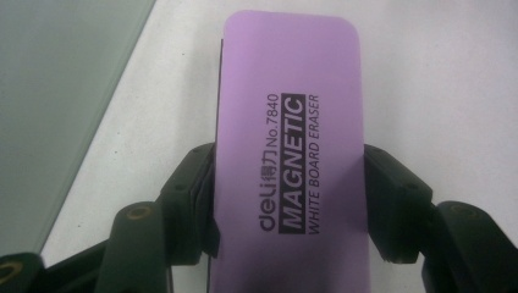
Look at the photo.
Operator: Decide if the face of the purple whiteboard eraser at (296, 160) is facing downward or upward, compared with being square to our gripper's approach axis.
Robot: up
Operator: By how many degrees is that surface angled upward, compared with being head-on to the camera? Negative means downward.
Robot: 6
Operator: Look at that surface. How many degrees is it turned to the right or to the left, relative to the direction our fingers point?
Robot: right by 6°
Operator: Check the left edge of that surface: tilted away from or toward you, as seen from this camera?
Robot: toward
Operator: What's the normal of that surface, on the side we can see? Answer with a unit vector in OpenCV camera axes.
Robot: x=0.09, y=-0.16, z=-0.98
